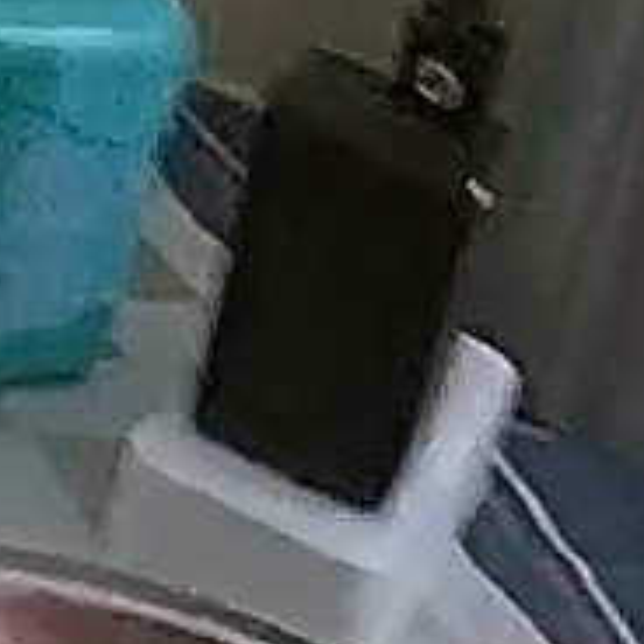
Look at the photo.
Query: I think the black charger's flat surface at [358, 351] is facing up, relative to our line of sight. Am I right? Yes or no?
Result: no
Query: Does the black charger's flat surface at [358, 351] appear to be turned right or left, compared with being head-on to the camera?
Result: left
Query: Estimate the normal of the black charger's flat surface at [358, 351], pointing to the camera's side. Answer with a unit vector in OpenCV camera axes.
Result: (-0.25, 0.35, -0.90)
